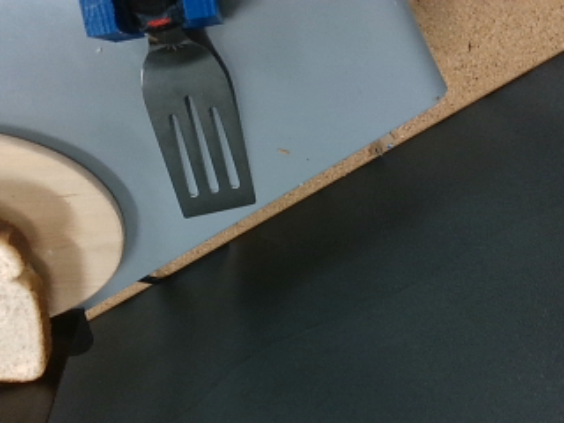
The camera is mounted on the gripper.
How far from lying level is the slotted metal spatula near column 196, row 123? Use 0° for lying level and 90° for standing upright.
3 degrees
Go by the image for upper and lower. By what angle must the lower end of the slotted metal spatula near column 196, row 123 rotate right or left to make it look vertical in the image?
turn it left by 15 degrees
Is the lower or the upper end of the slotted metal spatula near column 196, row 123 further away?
lower
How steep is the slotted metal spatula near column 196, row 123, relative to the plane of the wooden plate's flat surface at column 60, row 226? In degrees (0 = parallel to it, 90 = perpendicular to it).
4 degrees
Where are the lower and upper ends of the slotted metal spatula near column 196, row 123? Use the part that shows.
column 219, row 211 and column 171, row 29
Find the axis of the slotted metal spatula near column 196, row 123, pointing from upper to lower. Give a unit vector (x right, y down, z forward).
(0.14, 0.79, 0.59)
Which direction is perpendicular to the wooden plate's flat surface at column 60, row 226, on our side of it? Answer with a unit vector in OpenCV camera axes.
(0.10, 0.53, -0.84)
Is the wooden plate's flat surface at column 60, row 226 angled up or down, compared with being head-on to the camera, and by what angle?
down by 34 degrees
